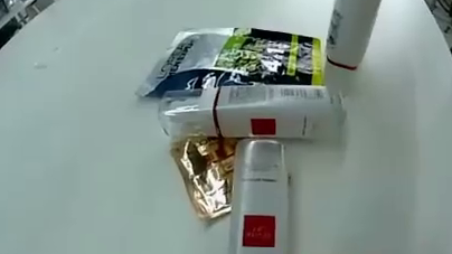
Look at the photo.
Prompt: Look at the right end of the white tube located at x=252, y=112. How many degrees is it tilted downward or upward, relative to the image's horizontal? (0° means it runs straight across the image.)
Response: 2° up

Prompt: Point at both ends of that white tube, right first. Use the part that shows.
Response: x=344, y=111 and x=160, y=117

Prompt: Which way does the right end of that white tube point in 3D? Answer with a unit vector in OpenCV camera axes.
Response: (0.97, -0.03, -0.23)

